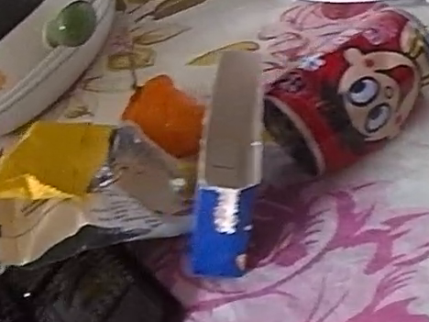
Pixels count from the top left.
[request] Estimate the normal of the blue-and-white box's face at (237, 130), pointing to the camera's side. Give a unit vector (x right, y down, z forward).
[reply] [0.05, -0.74, -0.68]
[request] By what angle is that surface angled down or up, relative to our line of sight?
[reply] Up by 50 deg.
